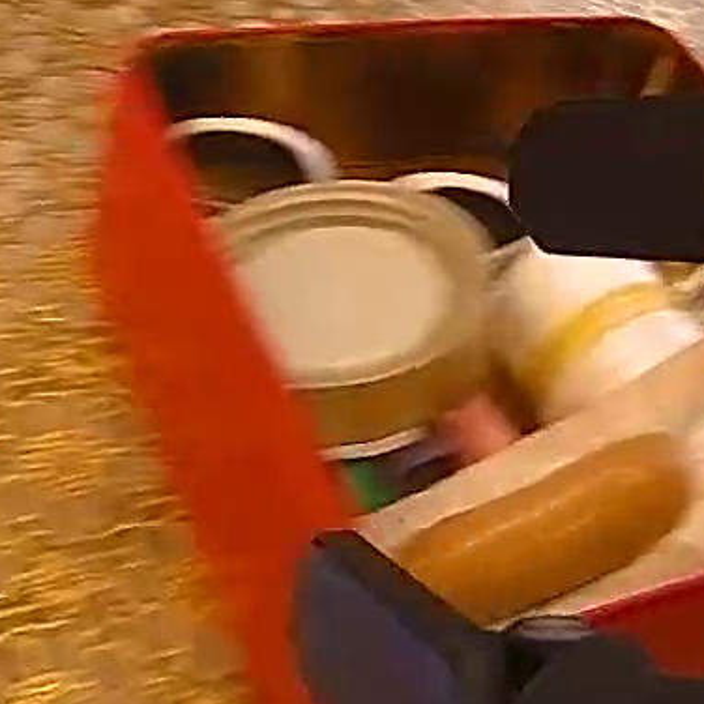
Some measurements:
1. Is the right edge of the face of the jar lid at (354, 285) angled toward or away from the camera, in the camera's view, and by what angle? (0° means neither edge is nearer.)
11° away from the camera
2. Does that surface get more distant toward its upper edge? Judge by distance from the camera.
yep
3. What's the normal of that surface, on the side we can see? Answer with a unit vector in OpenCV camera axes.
x=0.14, y=-0.65, z=-0.74
